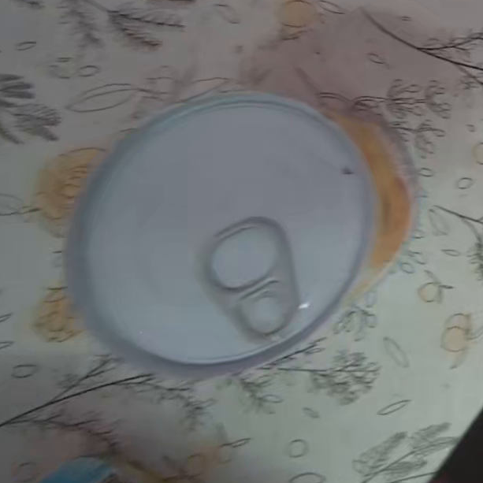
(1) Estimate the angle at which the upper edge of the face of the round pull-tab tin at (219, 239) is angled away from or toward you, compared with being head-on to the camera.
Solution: 7 degrees toward
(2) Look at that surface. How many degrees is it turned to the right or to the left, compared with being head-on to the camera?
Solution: 26 degrees left
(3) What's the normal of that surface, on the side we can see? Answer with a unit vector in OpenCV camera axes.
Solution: (-0.42, 0.11, -0.90)
